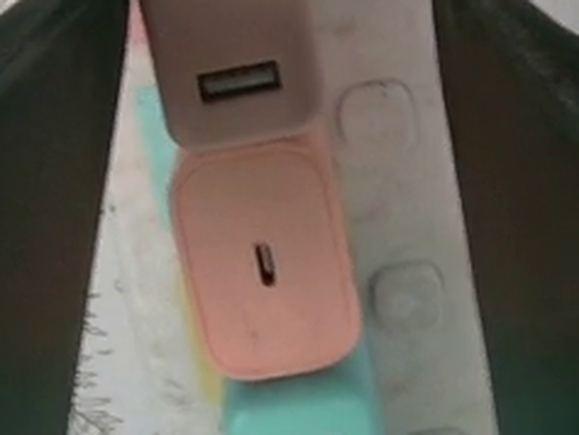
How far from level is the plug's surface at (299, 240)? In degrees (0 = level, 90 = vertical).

2°.

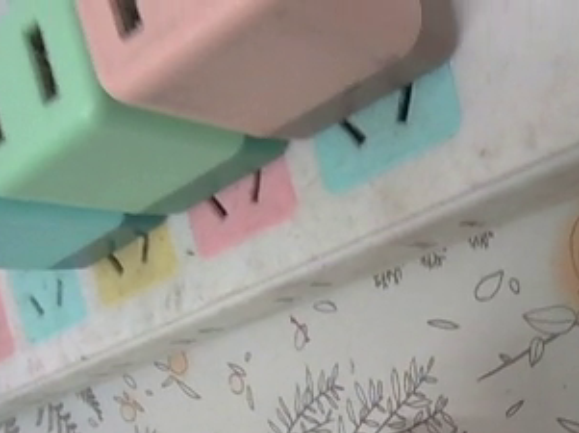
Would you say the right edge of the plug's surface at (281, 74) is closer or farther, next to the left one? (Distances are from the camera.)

Farther.

